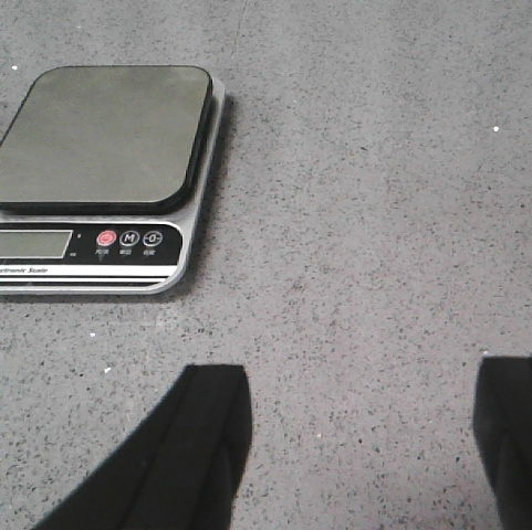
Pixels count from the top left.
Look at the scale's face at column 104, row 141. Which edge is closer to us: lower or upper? the lower edge
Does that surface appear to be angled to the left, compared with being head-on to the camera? yes
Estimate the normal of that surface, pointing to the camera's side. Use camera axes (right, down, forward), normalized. (-0.14, -0.55, -0.82)
